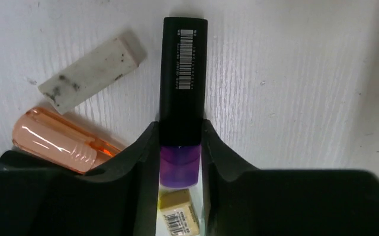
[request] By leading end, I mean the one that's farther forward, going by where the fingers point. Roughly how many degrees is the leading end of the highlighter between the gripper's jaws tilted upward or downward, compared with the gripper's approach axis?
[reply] up by 53°
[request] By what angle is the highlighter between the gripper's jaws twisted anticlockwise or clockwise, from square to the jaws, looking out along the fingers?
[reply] clockwise by 4°
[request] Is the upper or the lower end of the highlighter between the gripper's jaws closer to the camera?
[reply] upper
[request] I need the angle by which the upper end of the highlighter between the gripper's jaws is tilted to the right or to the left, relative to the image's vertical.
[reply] right by 2°
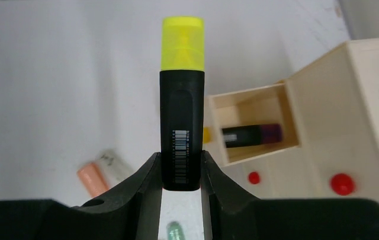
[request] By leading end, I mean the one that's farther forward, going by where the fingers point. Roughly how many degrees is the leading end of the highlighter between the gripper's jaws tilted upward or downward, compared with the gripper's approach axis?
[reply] up by 43°
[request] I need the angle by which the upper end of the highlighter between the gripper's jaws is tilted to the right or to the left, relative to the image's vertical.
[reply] right by 1°
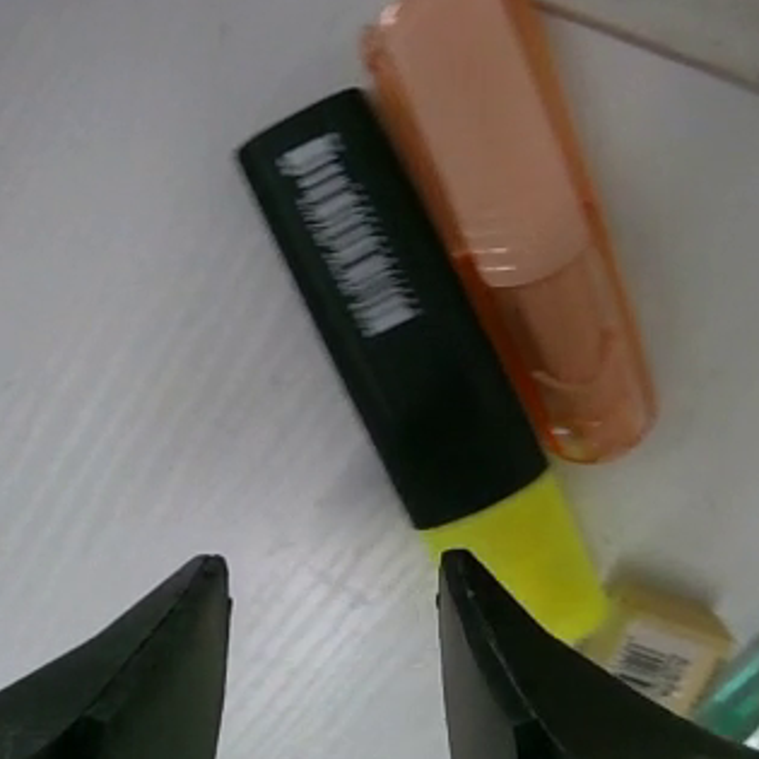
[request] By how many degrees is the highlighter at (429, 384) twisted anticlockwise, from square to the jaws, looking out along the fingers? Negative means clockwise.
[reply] 33
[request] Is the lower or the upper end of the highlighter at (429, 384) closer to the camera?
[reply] upper
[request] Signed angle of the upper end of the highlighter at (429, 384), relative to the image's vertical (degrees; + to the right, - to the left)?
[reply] -29
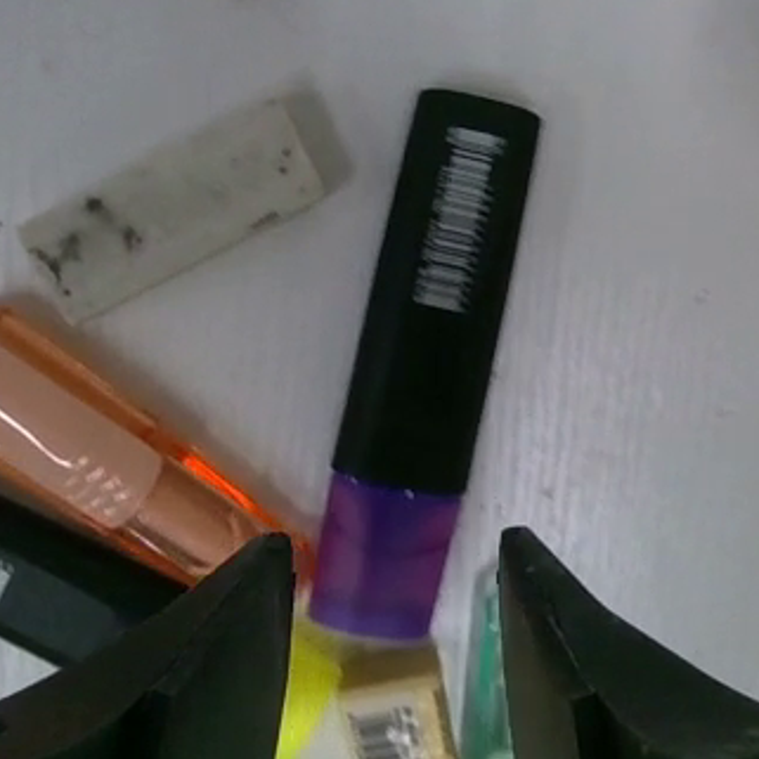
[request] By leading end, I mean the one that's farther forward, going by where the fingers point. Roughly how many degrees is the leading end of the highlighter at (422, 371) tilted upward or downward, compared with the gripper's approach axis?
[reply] up by 51°
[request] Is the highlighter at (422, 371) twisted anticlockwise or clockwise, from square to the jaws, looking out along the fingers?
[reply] clockwise
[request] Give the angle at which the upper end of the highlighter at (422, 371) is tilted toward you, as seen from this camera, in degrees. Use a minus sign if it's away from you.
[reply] 8
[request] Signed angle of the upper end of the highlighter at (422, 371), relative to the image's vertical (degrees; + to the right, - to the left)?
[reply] 11
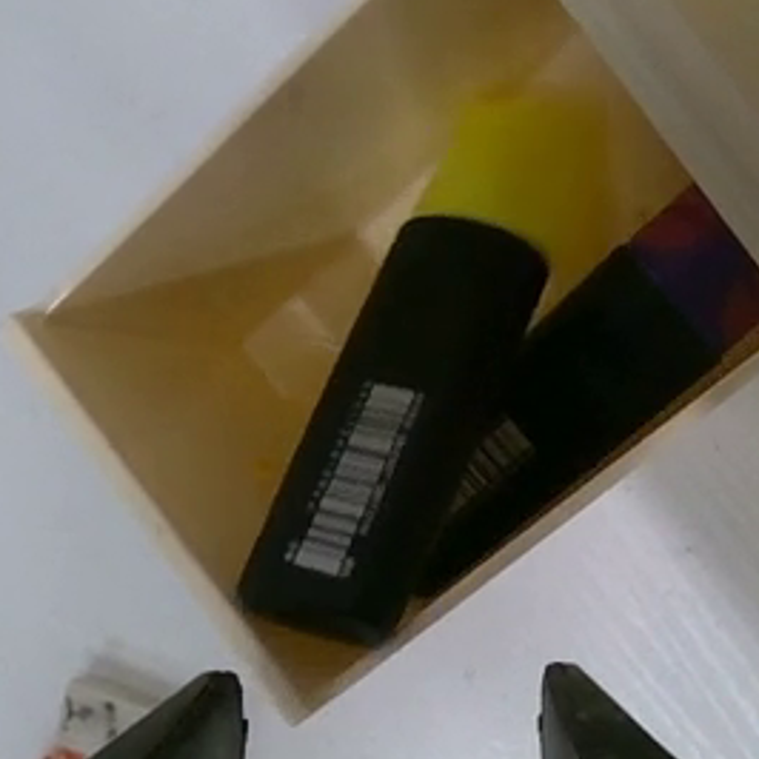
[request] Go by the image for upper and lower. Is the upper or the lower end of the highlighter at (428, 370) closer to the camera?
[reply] lower
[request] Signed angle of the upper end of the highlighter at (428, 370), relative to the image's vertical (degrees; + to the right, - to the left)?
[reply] 25
